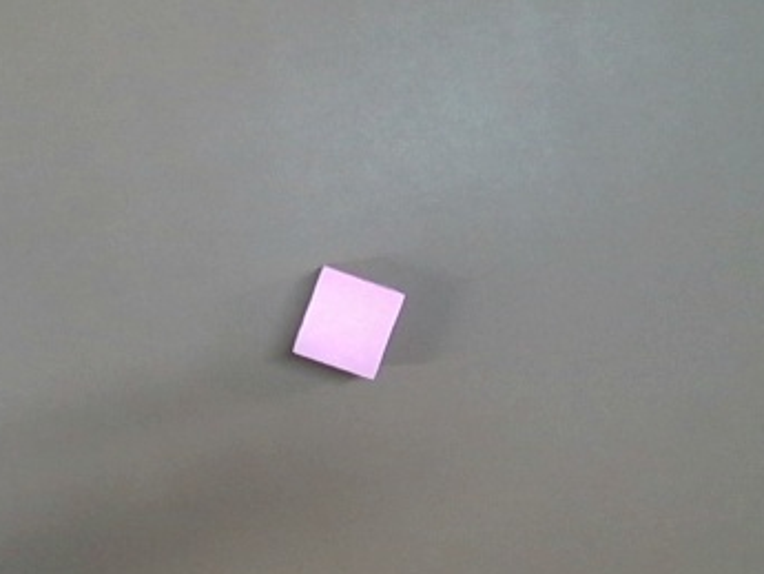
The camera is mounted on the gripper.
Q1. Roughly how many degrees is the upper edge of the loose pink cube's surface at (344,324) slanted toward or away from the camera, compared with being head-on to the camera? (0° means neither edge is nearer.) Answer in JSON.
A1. {"direction": "toward", "degrees": 7}

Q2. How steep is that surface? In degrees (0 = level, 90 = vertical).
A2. 1 deg

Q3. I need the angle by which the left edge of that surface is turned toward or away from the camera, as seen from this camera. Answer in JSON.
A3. {"direction": "toward", "degrees": 1}

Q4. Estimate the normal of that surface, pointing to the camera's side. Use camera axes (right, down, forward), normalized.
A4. [0.05, 0.07, -1.00]

